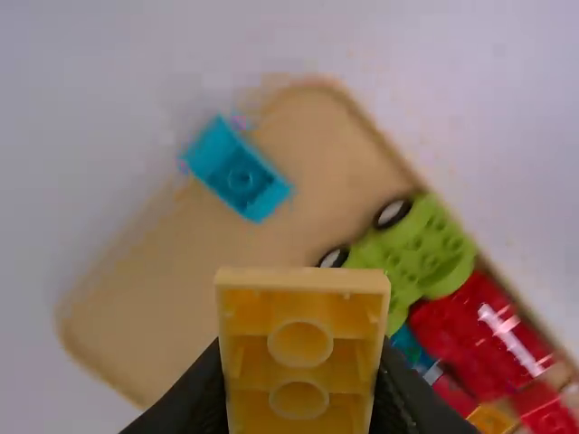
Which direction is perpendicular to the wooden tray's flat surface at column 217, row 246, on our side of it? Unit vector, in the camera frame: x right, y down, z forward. (-0.06, 0.32, -0.95)
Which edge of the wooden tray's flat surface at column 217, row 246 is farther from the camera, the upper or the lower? Lower.
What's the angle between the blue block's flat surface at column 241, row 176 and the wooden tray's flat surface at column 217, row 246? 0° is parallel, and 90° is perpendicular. 9 degrees.
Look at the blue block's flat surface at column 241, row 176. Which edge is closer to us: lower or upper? Upper.
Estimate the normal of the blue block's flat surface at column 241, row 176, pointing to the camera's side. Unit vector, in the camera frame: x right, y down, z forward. (0.06, 0.42, -0.91)
